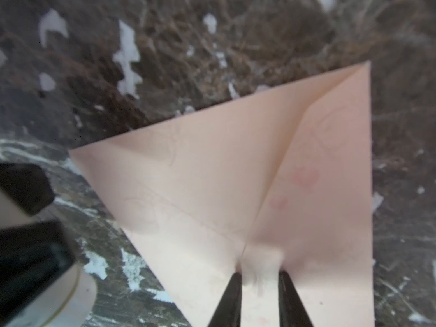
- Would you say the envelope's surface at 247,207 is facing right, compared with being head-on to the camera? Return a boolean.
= false
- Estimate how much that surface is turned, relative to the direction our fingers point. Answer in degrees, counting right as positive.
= -7
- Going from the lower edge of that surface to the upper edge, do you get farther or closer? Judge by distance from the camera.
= closer
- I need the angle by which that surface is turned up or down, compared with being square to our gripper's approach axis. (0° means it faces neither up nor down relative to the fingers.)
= 0°
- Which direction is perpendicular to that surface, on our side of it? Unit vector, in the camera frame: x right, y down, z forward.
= (-0.30, 0.46, -0.84)
